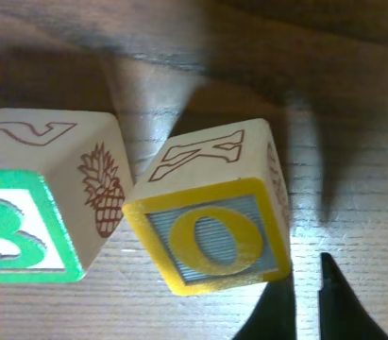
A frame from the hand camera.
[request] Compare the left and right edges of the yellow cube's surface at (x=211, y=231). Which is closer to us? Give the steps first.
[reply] Normal (right, down, forward): [-0.22, 0.46, -0.86]
Result: Right
